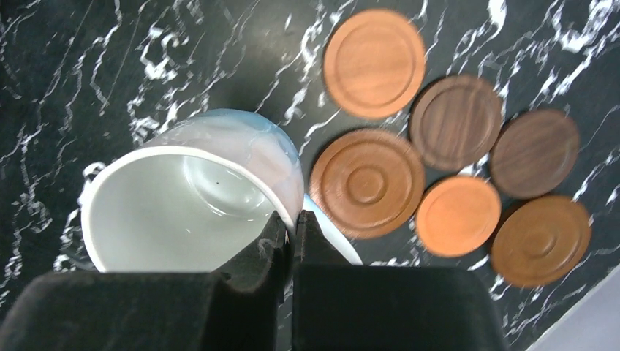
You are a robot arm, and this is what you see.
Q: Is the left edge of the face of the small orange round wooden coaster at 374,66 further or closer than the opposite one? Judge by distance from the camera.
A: Closer
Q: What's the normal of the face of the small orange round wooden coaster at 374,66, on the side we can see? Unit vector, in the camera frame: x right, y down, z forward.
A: x=0.08, y=0.24, z=-0.97
